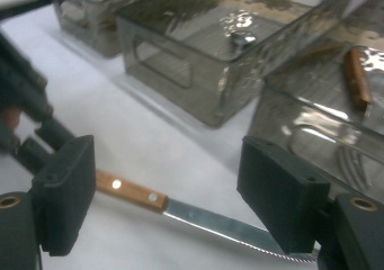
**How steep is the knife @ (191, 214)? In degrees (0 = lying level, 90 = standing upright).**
7°

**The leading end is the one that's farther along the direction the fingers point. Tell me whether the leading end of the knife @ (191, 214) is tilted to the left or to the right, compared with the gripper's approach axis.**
to the left

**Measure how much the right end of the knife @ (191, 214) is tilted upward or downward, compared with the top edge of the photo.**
21° downward

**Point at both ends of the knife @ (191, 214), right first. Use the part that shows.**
(315, 262) and (93, 177)

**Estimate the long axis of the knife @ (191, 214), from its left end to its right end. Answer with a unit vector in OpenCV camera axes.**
(0.95, 0.31, -0.02)

